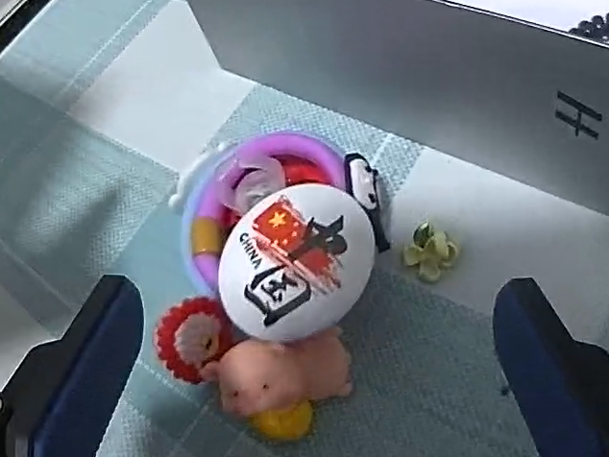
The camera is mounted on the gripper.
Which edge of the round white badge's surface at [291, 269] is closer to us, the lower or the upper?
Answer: lower
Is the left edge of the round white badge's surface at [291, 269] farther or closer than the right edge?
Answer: farther
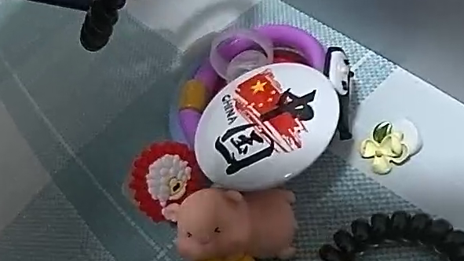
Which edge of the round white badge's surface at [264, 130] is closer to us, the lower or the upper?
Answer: lower
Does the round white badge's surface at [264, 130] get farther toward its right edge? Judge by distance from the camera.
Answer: no
